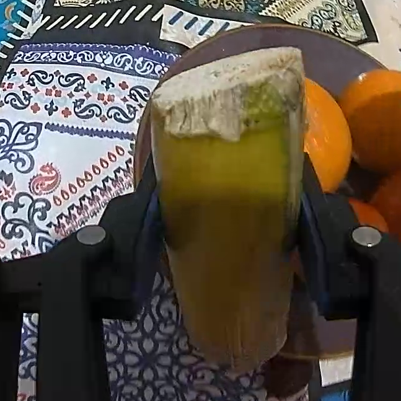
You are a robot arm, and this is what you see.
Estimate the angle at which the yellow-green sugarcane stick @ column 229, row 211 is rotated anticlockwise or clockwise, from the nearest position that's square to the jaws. anticlockwise by 1 degree
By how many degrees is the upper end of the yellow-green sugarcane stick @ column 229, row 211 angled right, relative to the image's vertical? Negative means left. -1
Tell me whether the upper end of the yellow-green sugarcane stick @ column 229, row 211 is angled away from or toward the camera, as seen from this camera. toward
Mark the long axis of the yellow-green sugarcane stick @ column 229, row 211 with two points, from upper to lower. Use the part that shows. column 227, row 48 and column 231, row 370
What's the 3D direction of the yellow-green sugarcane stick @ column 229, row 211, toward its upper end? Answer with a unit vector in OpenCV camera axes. [-0.04, -0.84, -0.55]
